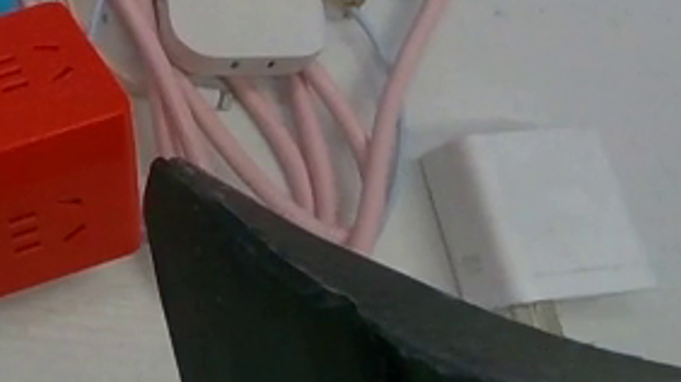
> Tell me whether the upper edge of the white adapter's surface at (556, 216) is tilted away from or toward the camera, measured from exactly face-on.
Away.
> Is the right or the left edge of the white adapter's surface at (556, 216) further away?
Right.
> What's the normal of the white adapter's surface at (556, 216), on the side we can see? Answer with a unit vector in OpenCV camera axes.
(0.43, -0.24, -0.87)
